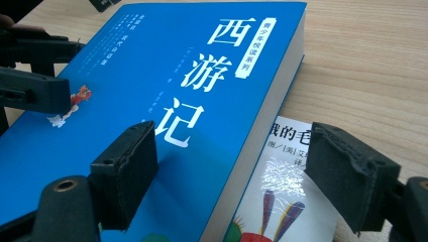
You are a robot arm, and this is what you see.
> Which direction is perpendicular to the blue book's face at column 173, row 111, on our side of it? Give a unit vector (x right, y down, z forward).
(-0.29, -0.50, -0.82)
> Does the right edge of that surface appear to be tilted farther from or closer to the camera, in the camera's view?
Closer.
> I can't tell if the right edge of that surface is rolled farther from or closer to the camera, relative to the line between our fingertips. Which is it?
Closer.
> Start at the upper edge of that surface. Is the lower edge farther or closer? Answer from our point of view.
Closer.
